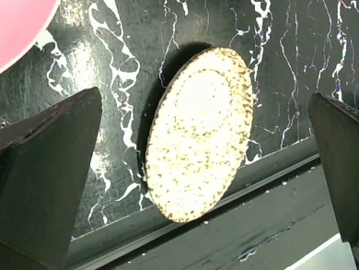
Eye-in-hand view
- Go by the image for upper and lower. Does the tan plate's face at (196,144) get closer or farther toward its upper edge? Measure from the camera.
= Closer.
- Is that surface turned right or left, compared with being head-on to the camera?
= Right.
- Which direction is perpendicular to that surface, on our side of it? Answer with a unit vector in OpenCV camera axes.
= [0.47, 0.31, -0.83]
